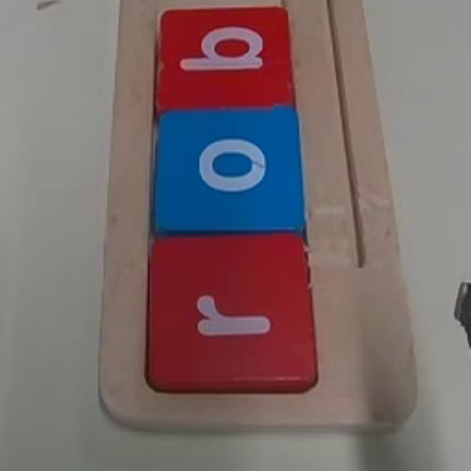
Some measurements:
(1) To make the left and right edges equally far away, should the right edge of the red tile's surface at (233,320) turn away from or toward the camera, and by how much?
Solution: 0 degrees
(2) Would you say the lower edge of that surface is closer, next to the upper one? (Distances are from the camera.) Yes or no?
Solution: yes
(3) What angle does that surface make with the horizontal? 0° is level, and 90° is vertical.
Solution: 1 degree
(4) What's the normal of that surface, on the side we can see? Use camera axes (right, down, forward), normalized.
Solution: x=0.00, y=-0.46, z=-0.89
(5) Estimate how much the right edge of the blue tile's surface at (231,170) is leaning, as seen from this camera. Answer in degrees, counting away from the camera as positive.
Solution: 0
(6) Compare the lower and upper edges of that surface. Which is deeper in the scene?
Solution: upper
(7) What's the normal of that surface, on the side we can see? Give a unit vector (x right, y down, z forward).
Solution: x=0.01, y=-0.48, z=-0.88
